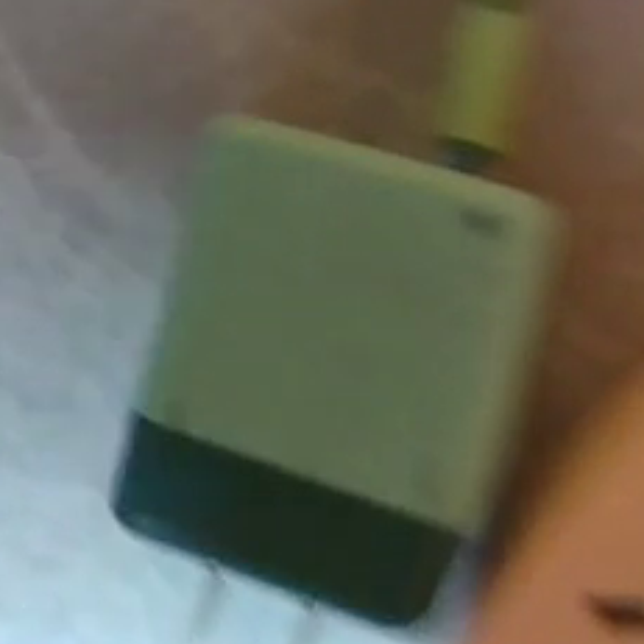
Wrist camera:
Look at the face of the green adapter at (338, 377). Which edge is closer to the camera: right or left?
Right
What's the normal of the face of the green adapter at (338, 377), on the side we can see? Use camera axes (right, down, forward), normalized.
[-0.20, 0.05, -0.98]
